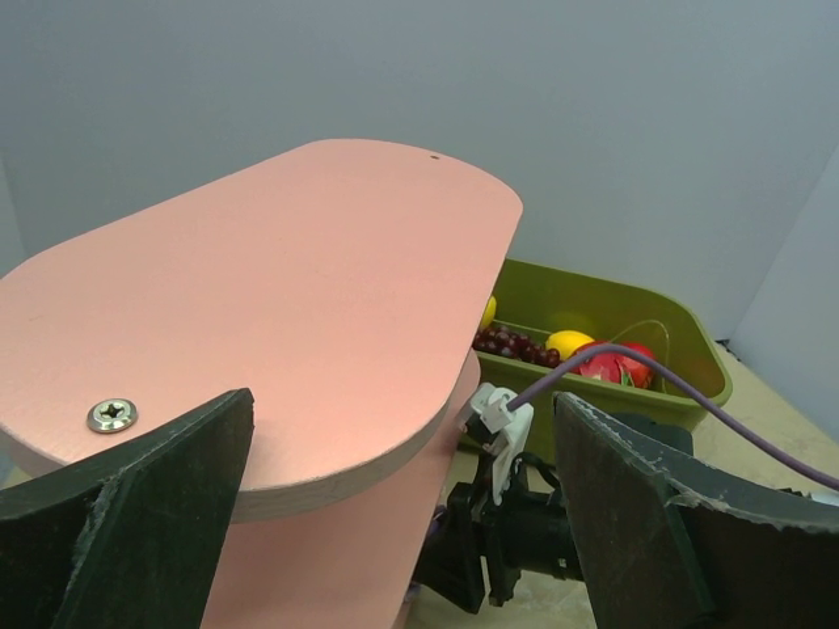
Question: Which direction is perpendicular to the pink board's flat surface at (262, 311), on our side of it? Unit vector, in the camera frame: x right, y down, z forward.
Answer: [0.16, -0.84, -0.53]

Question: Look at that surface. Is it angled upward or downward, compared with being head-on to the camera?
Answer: Up.

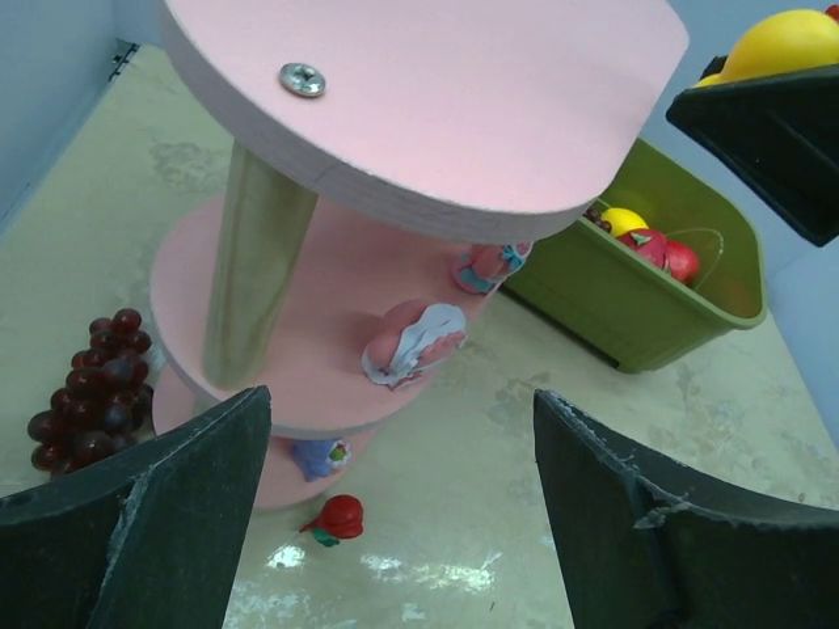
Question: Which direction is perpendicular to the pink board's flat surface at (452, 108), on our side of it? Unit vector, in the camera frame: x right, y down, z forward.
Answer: [0.39, -0.53, -0.76]

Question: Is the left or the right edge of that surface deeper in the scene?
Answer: Right.

